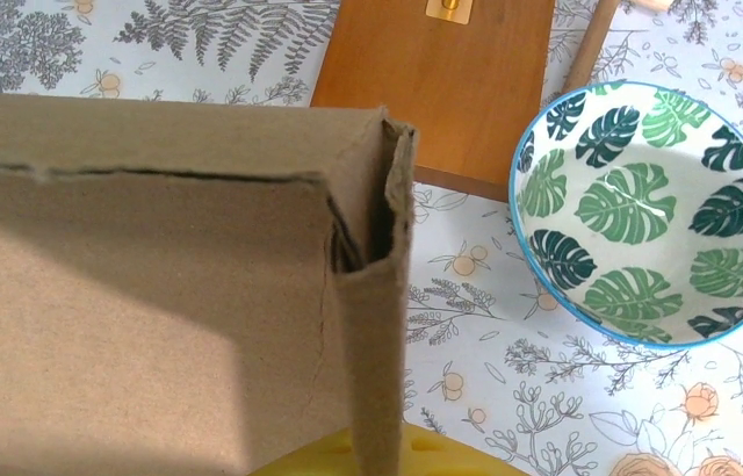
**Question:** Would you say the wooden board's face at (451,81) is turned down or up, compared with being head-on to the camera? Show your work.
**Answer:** Normal (right, down, forward): x=0.05, y=-0.30, z=-0.95
Result: up

